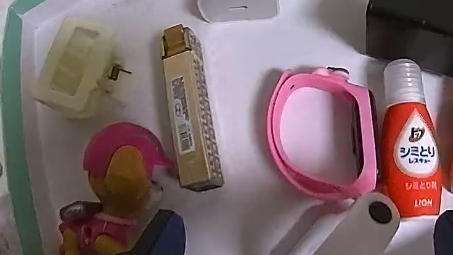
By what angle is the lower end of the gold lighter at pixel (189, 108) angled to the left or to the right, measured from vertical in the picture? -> to the right by 9 degrees
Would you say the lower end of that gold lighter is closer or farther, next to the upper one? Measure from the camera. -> closer
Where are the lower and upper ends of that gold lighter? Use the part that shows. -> (204, 191) and (178, 24)
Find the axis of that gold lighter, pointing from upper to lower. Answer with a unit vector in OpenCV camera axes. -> x=0.19, y=0.93, z=-0.32
